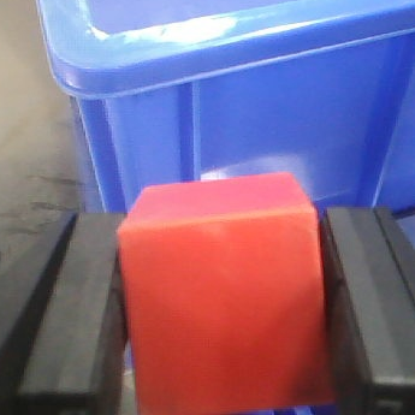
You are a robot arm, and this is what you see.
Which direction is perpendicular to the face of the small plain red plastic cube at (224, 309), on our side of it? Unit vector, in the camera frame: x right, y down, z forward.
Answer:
x=0.04, y=0.24, z=-0.97
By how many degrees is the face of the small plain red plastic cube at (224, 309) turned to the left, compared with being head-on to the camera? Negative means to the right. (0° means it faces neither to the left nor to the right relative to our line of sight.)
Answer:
-4
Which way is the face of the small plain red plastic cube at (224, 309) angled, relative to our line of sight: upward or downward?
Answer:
Down
